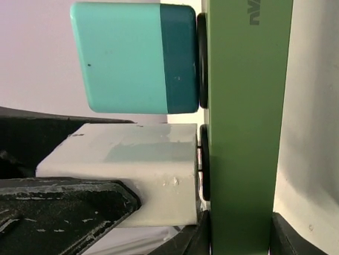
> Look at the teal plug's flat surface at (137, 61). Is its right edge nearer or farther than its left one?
nearer
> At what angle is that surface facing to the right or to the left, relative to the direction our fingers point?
8° right
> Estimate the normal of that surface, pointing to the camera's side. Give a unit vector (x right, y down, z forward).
x=-0.11, y=0.28, z=-0.95
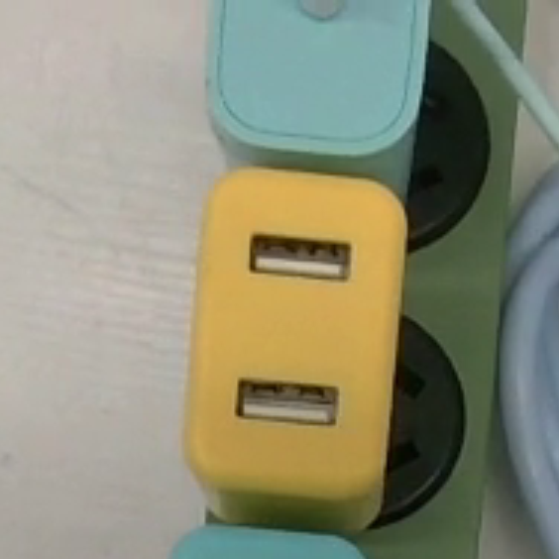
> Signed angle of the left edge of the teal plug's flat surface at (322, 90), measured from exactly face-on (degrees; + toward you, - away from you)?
-6
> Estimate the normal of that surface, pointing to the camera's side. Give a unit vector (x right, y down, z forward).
x=-0.13, y=-0.29, z=-0.95
